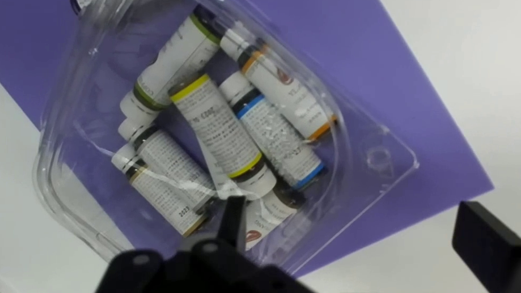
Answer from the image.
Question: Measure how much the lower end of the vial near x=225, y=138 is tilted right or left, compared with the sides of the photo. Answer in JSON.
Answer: {"direction": "right", "degrees": 36}

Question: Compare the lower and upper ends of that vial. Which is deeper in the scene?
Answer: lower

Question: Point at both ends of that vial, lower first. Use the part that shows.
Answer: x=266, y=194 and x=182, y=79

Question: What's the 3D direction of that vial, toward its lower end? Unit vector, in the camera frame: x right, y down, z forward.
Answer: [0.55, 0.79, 0.29]

